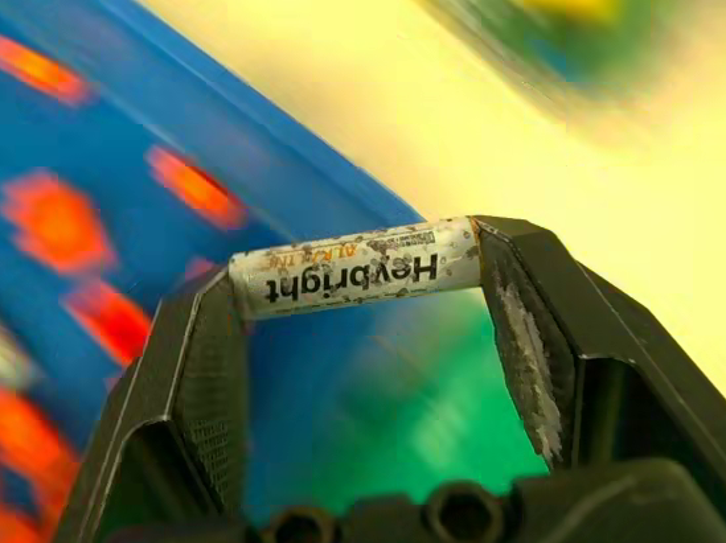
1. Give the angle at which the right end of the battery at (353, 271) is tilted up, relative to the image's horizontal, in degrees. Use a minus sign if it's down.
11
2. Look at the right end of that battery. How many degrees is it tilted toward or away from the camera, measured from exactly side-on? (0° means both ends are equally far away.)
1° toward
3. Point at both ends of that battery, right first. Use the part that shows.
(478, 248) and (232, 294)
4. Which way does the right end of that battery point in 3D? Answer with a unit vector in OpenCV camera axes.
x=0.98, y=-0.19, z=0.00
